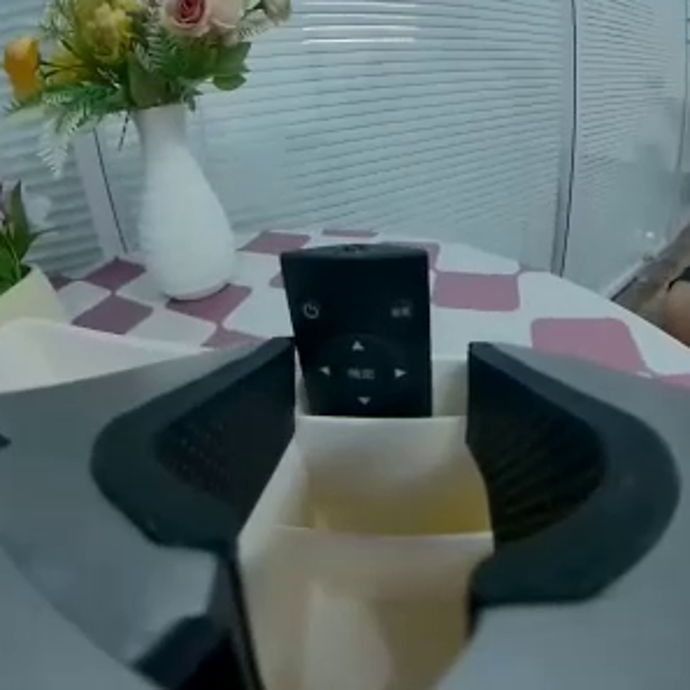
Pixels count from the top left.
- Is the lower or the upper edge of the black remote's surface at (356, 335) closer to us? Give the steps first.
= Normal (right, down, forward): (-0.21, 0.48, -0.85)
Result: The upper edge
